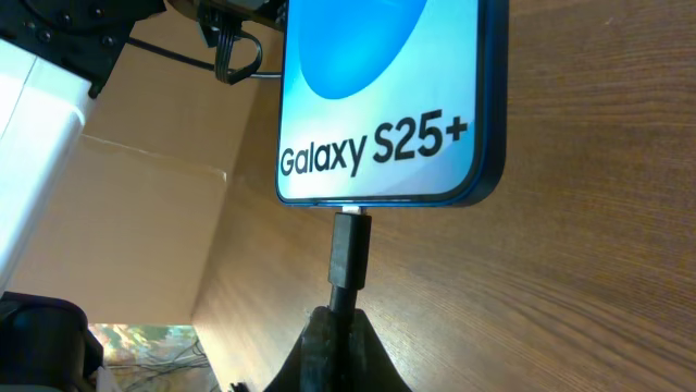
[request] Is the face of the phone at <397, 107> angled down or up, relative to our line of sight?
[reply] Up.
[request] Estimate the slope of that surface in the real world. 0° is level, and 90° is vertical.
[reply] 8 degrees.
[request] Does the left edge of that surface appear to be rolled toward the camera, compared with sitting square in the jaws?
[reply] No.
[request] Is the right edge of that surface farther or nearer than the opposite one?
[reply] Nearer.
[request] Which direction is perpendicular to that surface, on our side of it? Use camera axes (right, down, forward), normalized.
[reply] (-0.75, -0.08, -0.65)
